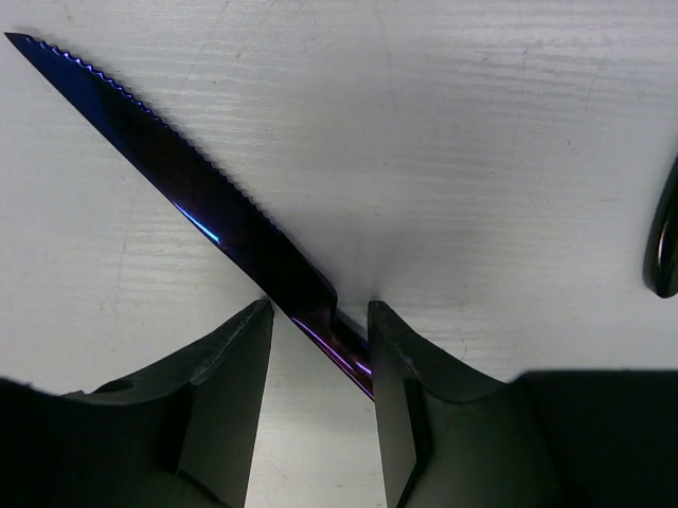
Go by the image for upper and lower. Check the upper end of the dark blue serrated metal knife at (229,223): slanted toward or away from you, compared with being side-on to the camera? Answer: toward me
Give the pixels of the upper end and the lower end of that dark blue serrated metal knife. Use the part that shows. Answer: (26,17) and (386,380)
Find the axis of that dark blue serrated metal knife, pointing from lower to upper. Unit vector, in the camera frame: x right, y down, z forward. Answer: x=-0.62, y=-0.69, z=-0.36
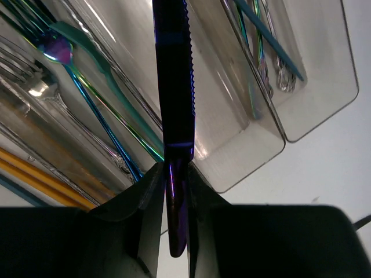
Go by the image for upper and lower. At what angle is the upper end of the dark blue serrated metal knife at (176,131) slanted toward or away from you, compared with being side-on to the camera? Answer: 21° toward me
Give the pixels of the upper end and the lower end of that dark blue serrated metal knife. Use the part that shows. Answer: (176,0) and (176,256)
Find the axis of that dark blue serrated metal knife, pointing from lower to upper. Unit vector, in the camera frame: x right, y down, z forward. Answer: x=0.01, y=-0.95, z=-0.30
